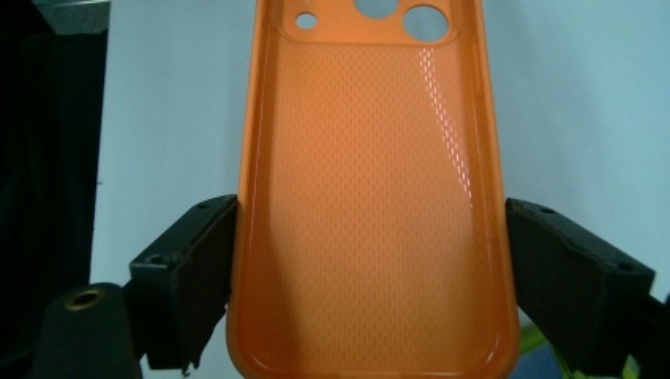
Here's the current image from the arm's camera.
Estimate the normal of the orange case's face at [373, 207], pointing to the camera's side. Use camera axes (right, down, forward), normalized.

[-0.01, -0.25, -0.97]

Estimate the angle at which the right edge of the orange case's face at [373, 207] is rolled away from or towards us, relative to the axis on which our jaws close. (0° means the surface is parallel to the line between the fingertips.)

Towards us by 1°.

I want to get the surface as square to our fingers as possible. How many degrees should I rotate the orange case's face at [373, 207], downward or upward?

Turn it downward by 33°.

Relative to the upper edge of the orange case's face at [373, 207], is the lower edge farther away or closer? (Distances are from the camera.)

Closer.

